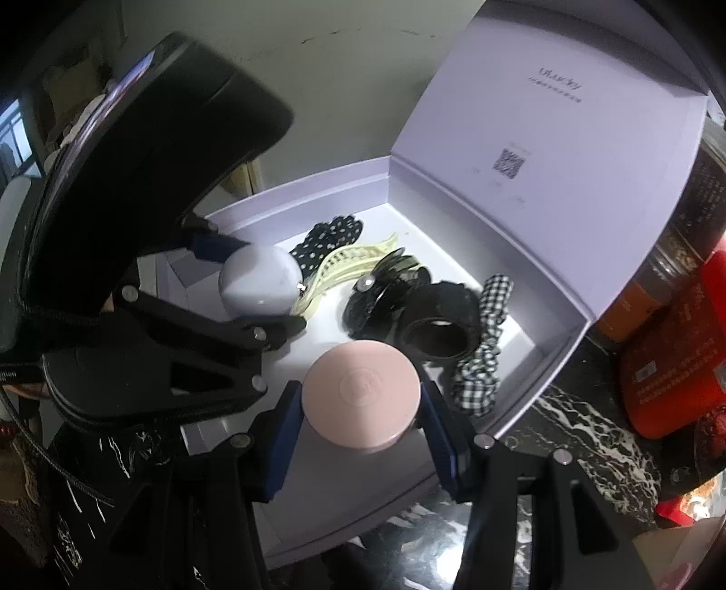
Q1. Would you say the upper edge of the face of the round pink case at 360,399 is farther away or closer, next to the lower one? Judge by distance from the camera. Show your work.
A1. Normal (right, down, forward): [-0.09, -0.68, -0.73]
Result: Farther away.

